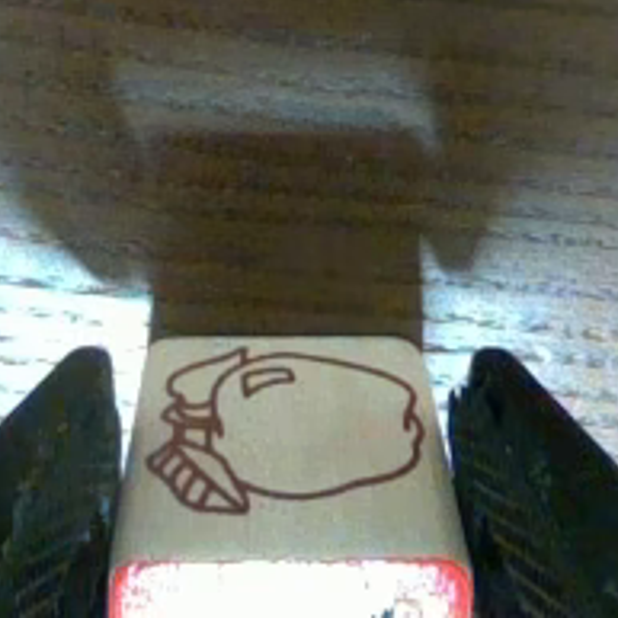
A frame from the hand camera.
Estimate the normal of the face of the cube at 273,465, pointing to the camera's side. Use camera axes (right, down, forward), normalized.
x=-0.01, y=-0.81, z=-0.58
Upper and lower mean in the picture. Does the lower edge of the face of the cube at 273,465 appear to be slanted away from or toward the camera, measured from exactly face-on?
Toward the camera.
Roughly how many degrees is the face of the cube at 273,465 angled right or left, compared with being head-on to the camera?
Left by 2°.
